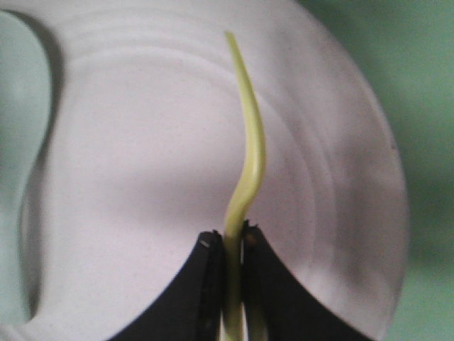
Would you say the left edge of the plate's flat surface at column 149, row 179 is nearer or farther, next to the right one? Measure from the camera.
Farther.

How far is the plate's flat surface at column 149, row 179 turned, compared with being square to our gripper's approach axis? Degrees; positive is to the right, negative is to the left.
-4

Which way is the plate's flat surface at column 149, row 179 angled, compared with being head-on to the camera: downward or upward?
Down.

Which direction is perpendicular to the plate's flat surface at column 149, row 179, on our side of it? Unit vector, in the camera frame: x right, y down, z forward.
(-0.07, 0.15, -0.99)

